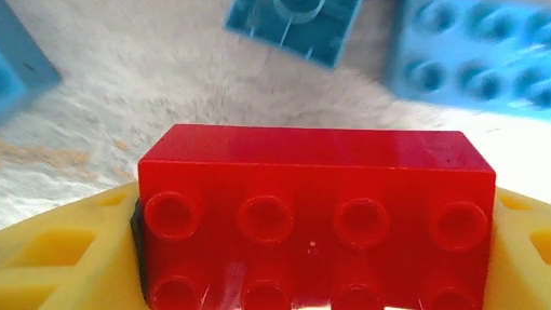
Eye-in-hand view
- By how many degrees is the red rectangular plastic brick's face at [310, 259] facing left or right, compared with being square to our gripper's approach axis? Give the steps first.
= Normal (right, down, forward): x=-0.12, y=0.32, z=-0.94
Fingers: x=0.07, y=-0.63, z=0.77
Result: 2 deg left
